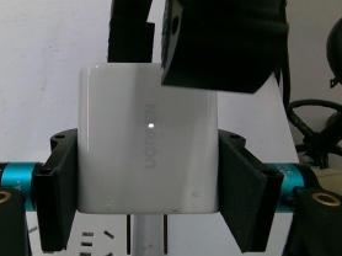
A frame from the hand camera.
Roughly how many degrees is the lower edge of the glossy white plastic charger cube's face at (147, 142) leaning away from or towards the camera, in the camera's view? Towards by 3°.
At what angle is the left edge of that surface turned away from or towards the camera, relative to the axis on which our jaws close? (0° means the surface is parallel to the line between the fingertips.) Towards by 1°.
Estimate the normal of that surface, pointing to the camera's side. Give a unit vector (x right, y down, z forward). [0.20, -0.10, -0.97]
